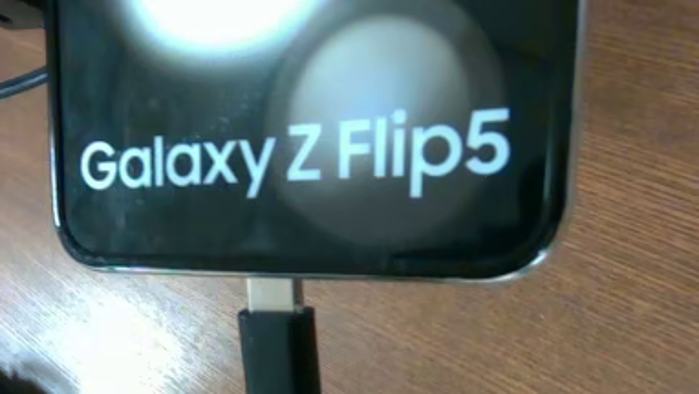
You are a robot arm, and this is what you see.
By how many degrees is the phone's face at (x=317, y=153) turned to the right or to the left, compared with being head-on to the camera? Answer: 21 degrees to the left
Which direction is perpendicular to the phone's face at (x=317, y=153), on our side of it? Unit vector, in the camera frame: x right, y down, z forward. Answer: x=-0.31, y=-0.04, z=-0.95
